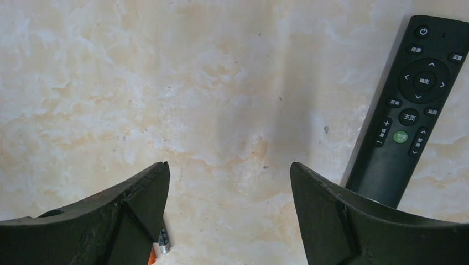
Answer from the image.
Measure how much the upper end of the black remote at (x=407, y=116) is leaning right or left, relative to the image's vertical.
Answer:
Right by 24 degrees
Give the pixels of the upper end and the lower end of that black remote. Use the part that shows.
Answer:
(x=451, y=16) and (x=371, y=199)
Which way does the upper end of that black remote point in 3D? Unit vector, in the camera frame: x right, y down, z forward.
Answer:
(0.24, -0.94, -0.24)
